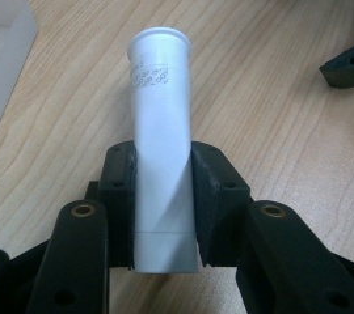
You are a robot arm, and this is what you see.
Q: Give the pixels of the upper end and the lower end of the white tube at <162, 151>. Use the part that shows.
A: <159, 27> and <165, 272>
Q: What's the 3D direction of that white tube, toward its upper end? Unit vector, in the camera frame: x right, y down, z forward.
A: [-0.04, -0.98, 0.22]
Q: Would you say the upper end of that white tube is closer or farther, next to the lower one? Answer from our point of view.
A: farther
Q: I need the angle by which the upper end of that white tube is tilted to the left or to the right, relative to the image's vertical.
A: to the left by 1°
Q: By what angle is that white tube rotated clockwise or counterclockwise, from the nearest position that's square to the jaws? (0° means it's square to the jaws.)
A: 0°
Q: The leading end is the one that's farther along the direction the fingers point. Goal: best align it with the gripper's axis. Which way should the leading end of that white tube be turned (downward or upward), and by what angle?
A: turn it downward by 60°
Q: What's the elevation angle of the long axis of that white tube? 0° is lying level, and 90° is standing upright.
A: 11°
